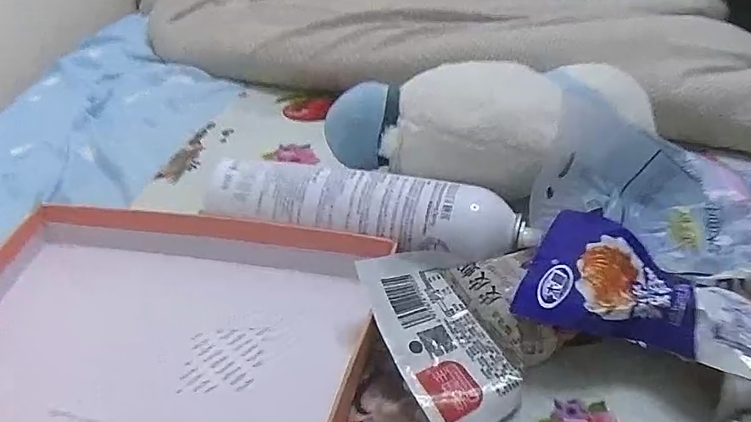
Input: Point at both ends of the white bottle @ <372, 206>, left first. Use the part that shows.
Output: <208, 180> and <538, 240>
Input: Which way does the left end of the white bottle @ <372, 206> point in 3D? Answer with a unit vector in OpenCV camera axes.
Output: x=-0.95, y=-0.20, z=0.24
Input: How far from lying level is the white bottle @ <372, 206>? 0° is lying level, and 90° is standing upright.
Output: 1 deg
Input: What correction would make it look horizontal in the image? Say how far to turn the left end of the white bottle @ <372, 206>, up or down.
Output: turn it down by 10 deg
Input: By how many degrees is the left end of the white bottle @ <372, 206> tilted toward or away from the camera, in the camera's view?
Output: away by 16 deg
